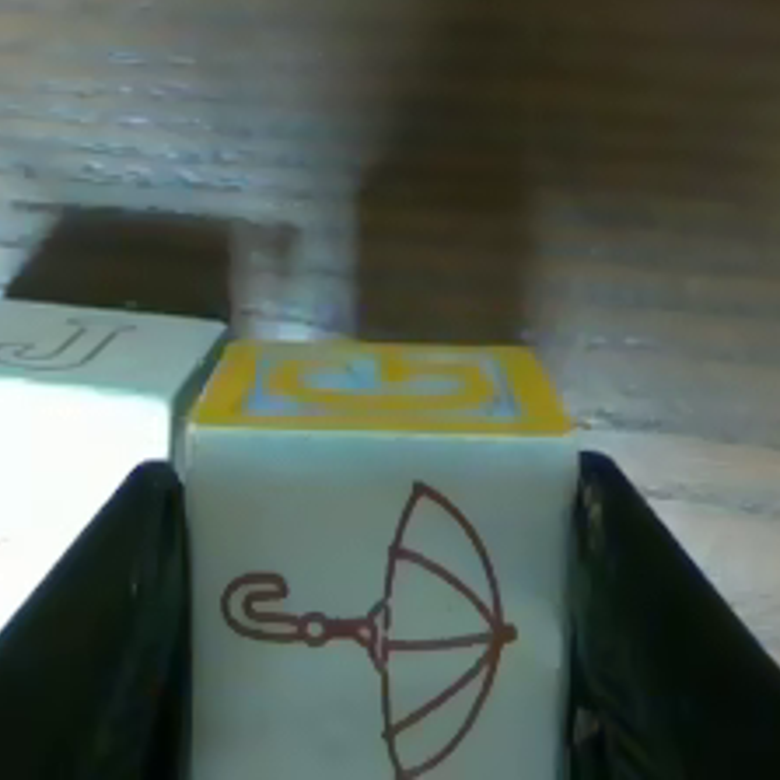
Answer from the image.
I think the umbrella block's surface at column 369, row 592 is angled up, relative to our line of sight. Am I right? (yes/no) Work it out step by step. Normal (right, down, forward): x=0.04, y=0.19, z=-0.98
Result: no
